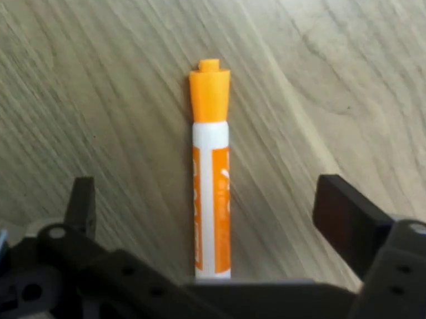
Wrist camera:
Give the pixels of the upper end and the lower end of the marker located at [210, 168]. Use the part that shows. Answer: [208, 59] and [212, 279]
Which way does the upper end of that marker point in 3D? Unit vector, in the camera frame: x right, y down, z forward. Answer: x=-0.01, y=-0.97, z=-0.25
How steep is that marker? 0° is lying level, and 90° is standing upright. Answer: 1 deg
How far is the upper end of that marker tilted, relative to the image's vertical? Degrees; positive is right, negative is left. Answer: -1
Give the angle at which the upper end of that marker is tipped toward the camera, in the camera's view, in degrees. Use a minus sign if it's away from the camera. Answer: 17
